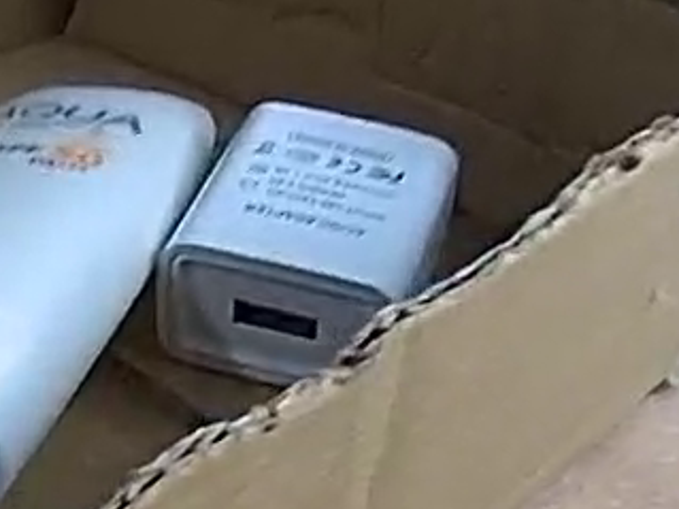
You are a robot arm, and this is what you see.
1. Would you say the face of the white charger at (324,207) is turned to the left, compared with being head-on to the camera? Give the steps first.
Normal (right, down, forward): (0.11, -0.80, -0.58)
Result: No.
